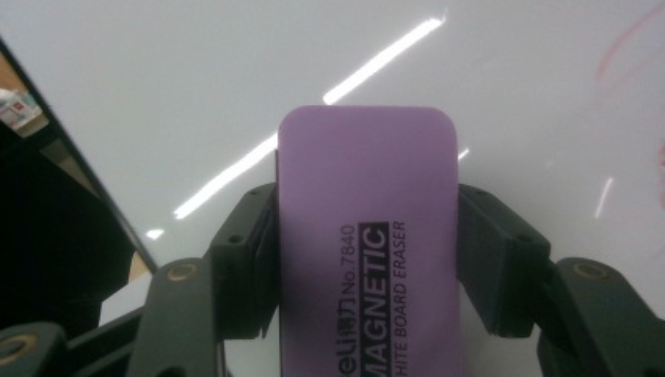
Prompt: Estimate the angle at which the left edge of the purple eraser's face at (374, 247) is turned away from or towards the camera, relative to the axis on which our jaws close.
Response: towards by 3°

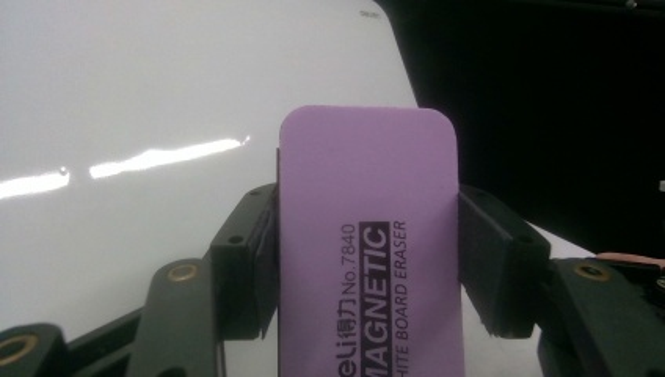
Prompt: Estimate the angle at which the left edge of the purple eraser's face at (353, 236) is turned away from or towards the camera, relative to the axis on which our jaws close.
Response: towards by 3°

